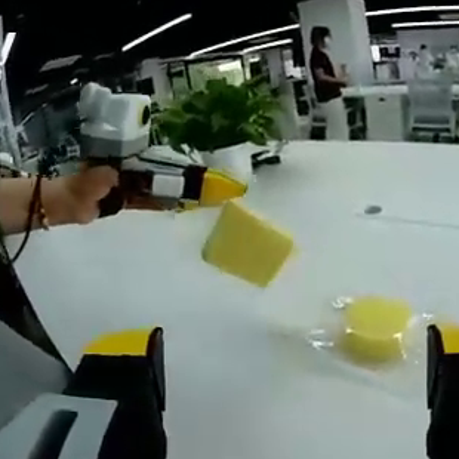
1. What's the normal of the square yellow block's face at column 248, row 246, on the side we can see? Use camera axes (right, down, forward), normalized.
(-0.05, 0.21, -0.98)
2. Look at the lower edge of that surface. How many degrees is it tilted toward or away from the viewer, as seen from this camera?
away by 15°
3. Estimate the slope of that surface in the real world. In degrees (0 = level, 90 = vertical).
75°
